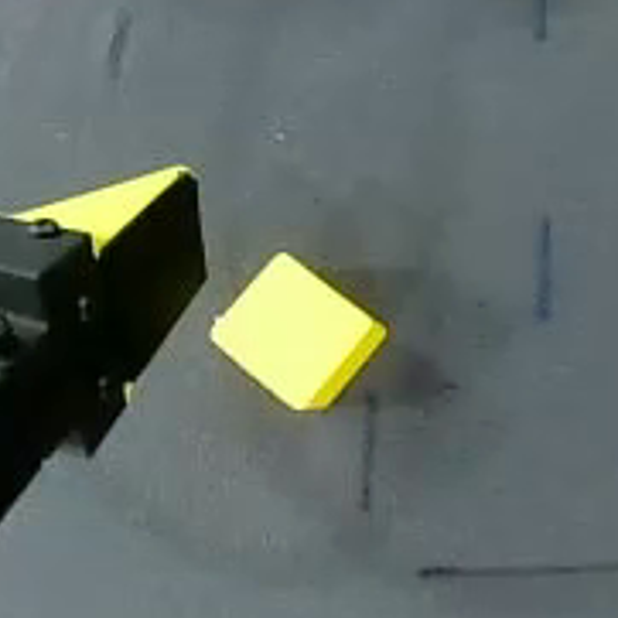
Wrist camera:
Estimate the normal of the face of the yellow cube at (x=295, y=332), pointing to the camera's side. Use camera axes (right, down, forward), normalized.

(-0.23, -0.11, -0.97)

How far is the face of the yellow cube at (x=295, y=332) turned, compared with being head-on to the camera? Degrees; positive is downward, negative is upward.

-5

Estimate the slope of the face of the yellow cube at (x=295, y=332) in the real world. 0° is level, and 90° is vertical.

1 degree

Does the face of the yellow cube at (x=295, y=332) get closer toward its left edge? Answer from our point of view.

no

